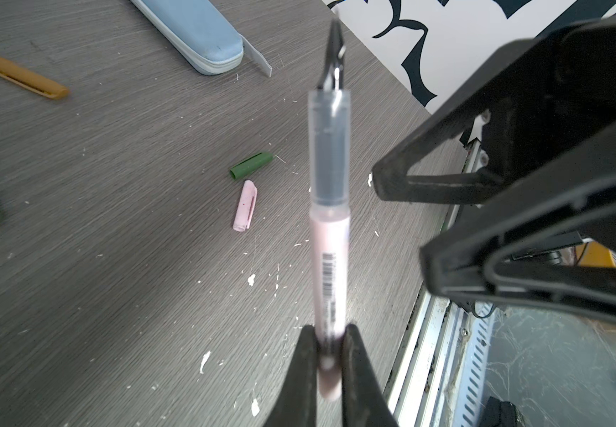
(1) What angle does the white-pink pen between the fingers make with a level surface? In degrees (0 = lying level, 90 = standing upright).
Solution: 40 degrees.
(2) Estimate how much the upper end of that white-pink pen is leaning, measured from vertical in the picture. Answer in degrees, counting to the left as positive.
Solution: 0
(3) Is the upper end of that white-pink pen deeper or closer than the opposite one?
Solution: Closer.
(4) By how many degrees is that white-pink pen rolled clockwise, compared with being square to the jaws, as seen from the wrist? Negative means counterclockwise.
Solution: 0
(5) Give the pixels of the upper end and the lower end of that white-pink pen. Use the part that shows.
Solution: (330, 20) and (330, 399)
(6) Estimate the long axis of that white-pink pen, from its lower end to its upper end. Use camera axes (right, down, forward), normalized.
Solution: (-0.03, -0.93, -0.37)
